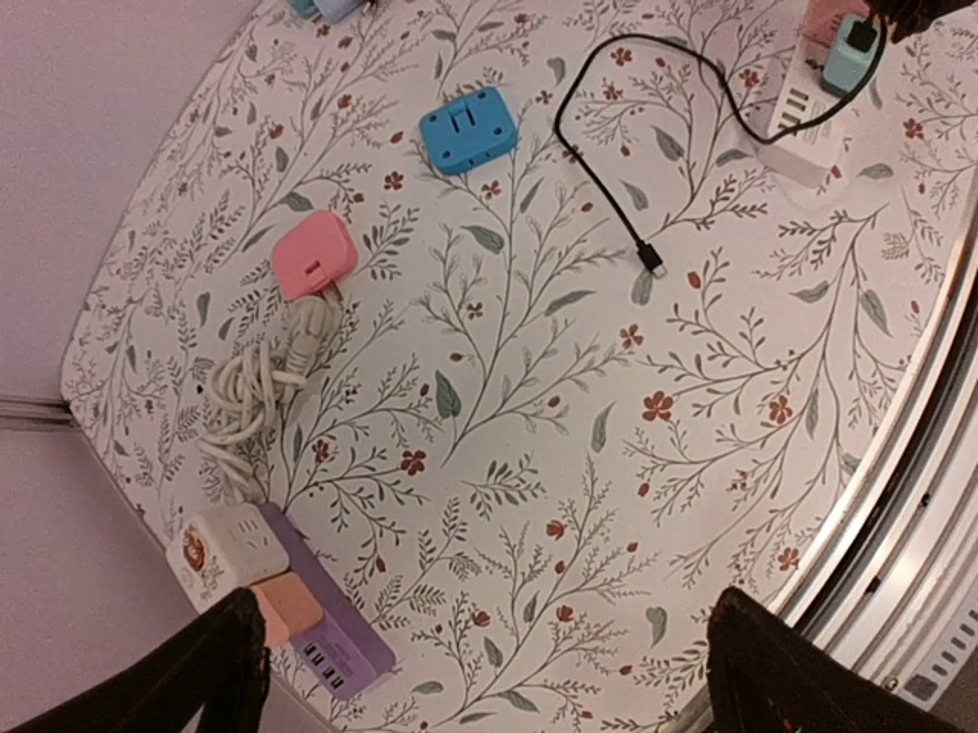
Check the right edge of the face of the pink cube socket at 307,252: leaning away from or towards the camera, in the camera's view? Towards.
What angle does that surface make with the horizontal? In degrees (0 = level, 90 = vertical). 3°.
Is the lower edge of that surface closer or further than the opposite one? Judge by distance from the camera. Closer.
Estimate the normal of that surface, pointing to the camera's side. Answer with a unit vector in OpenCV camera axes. (-0.25, -0.07, -0.97)
